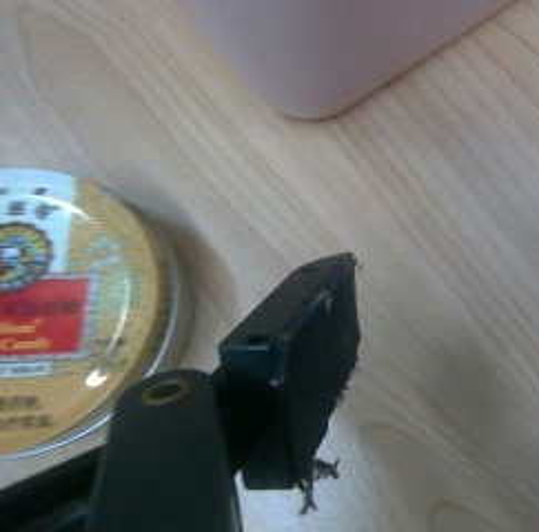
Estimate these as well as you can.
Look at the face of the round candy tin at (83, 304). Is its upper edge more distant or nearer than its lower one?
More distant
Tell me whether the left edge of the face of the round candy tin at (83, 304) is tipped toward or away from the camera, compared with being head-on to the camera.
Away
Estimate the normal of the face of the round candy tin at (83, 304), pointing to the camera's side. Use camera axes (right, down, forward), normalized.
(-0.26, -0.24, -0.94)
